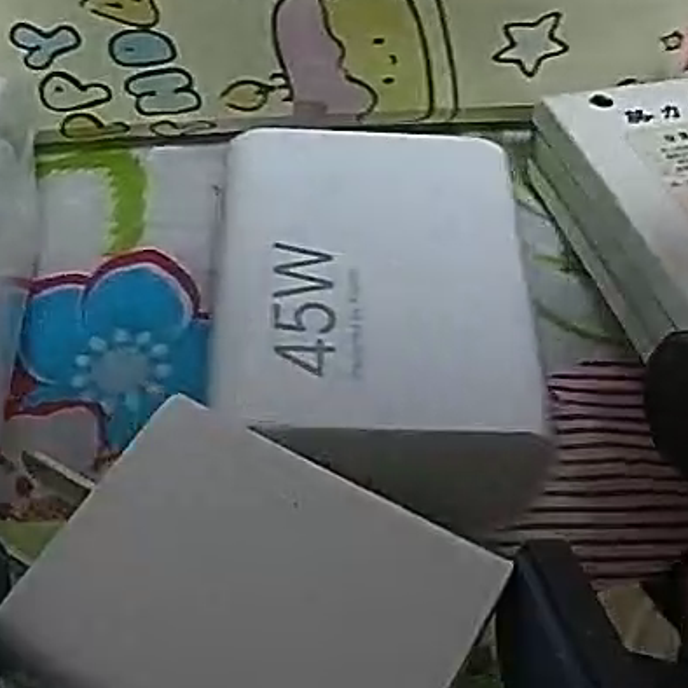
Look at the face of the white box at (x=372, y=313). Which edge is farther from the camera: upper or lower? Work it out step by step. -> Normal (right, down, forward): [0.11, -0.59, -0.80]
Result: Upper.
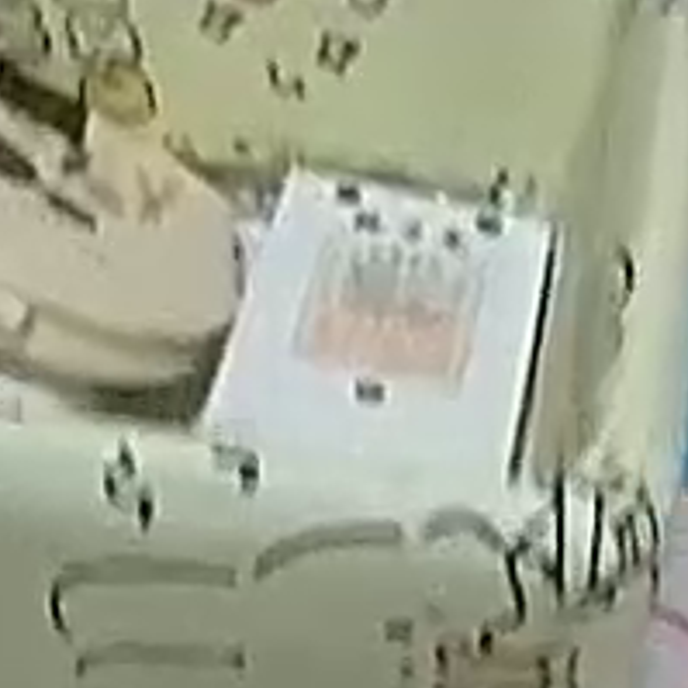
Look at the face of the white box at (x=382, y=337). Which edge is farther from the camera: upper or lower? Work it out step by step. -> Normal (right, down, forward): [0.10, -0.73, -0.68]
Result: Upper.
